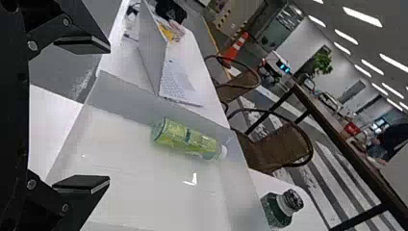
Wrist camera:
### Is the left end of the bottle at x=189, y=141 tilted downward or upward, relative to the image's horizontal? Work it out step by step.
Ends: left x=153, y=126; right x=225, y=155
Result: up

